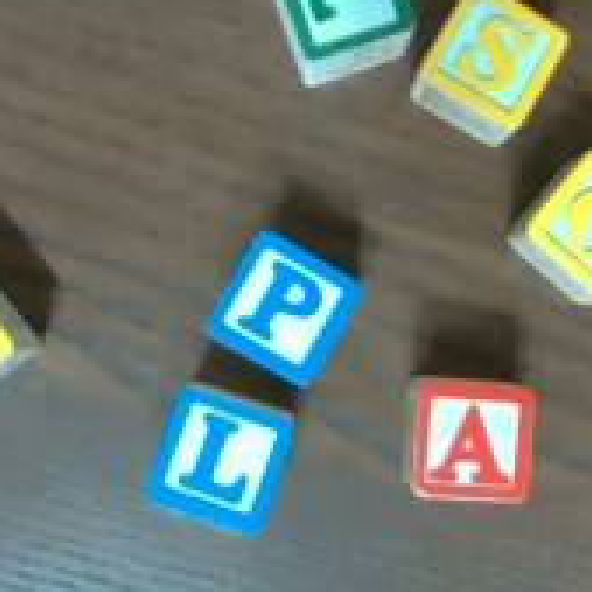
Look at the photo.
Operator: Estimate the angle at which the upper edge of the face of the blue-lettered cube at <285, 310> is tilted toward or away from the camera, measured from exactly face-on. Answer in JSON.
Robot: {"direction": "none", "degrees": 0}
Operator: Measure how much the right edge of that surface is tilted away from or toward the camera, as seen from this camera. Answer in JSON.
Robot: {"direction": "toward", "degrees": 1}
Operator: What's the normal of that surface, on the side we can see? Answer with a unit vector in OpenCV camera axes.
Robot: [-0.02, -0.02, -1.00]
